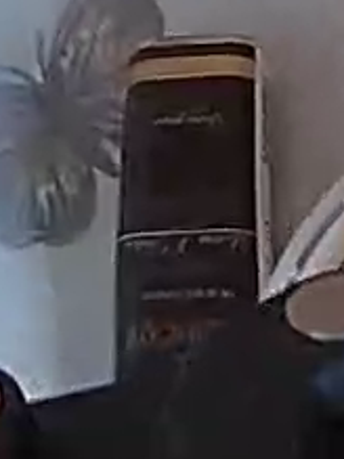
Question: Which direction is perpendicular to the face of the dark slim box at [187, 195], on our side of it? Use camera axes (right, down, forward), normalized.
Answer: x=-0.34, y=-0.40, z=-0.85

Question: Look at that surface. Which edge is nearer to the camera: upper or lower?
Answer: The lower edge.

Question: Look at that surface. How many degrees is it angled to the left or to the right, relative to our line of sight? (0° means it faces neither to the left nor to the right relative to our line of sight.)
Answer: 21° to the left.

